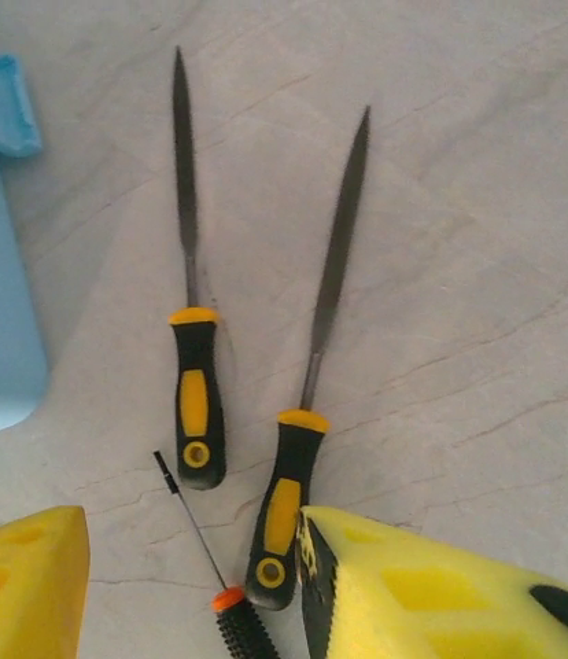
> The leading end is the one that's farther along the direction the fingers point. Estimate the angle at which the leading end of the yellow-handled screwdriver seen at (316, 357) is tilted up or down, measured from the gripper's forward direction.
49° up
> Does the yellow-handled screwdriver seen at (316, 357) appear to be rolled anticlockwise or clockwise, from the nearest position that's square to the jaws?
clockwise
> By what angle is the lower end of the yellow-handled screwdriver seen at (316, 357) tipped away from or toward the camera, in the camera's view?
18° toward
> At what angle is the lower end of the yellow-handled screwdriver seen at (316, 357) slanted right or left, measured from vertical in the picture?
12° left
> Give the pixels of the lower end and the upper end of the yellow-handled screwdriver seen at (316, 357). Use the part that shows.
(261, 605) and (369, 107)
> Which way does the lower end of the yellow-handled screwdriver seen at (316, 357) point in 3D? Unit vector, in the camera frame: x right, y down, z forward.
[-0.22, 0.93, -0.30]
